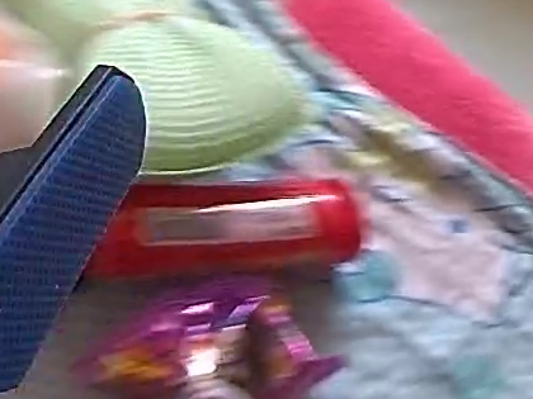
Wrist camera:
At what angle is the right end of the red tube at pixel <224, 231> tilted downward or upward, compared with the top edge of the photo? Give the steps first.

Ends: right <365, 216>; left <82, 237>
Result: 4° upward

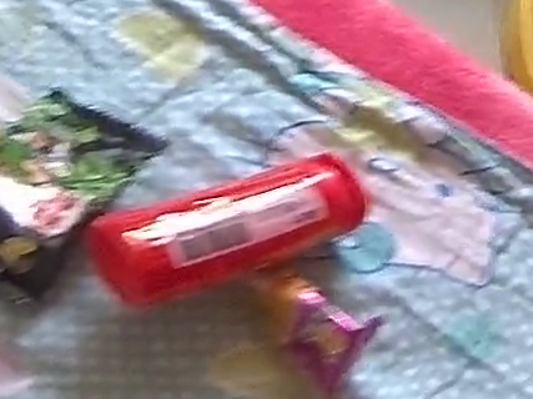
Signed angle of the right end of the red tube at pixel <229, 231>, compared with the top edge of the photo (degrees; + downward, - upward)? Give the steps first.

Ends: right <358, 180>; left <97, 274>
Result: -20

